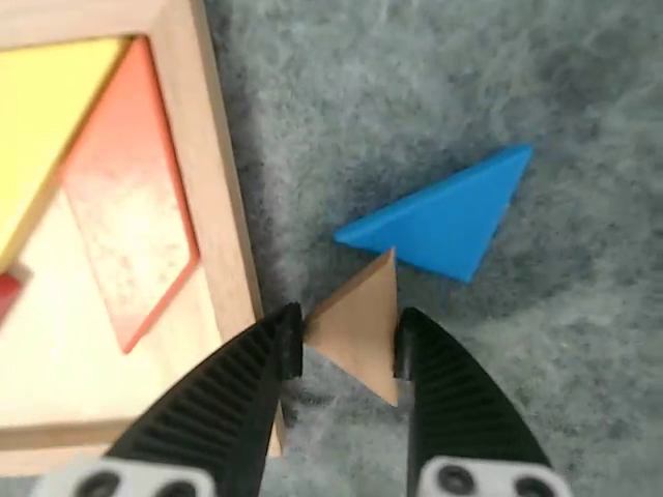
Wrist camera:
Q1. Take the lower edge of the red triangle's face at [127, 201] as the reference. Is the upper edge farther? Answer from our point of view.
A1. no

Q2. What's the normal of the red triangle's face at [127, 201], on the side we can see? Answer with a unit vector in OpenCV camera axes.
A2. [-0.02, 0.38, -0.92]

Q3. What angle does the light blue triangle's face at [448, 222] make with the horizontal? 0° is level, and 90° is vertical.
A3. 1 deg

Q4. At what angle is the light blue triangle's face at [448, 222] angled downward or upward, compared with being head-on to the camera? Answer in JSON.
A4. {"direction": "down", "degrees": 19}

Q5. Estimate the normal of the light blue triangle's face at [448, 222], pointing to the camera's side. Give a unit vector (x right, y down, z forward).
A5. [-0.07, 0.37, -0.93]

